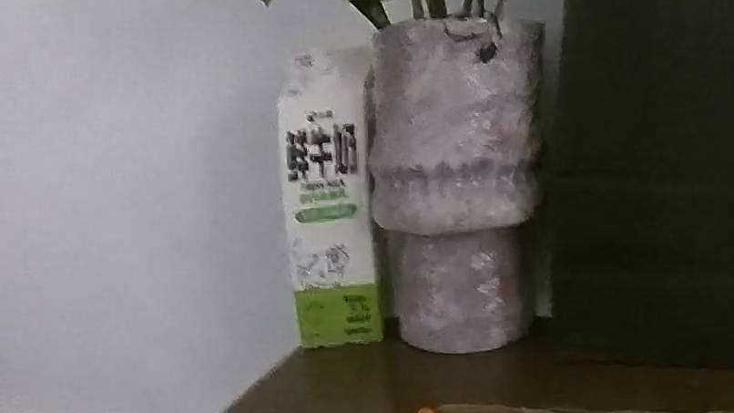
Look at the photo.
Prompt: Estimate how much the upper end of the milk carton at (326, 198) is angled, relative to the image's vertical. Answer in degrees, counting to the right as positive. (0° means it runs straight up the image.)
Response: -4

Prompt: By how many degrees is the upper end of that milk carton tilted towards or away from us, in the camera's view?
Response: 6° towards us

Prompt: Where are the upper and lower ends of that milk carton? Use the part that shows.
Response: (321, 48) and (344, 347)

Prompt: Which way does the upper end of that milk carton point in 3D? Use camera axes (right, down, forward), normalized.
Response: (-0.11, -0.99, -0.12)

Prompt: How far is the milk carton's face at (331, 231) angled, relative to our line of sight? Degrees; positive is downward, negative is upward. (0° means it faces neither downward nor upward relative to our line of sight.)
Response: 11

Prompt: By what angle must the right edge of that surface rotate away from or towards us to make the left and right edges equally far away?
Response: turn it 16° away from us

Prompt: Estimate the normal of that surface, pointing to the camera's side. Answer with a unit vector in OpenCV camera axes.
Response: (-0.22, 0.15, -0.96)

